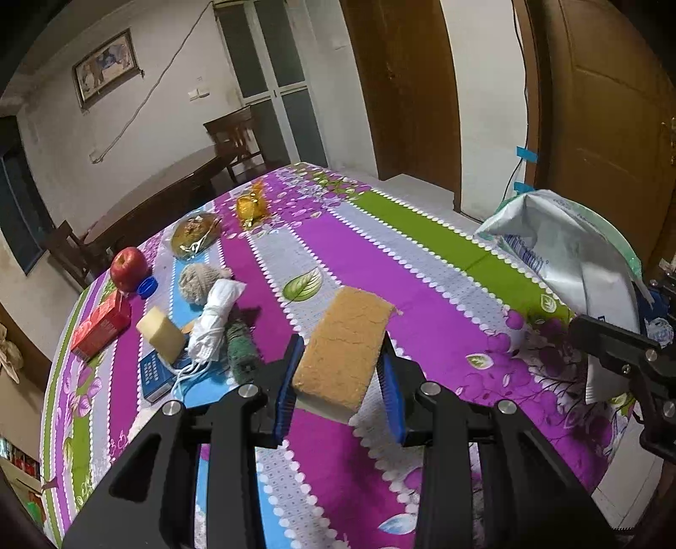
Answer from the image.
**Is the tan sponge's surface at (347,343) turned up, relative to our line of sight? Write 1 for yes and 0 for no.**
1

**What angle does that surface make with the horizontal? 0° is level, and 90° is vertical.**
24 deg.

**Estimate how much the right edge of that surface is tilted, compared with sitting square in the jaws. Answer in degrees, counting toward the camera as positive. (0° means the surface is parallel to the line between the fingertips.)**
-6

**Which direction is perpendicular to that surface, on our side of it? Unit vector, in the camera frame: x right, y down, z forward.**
[0.12, -0.57, -0.81]

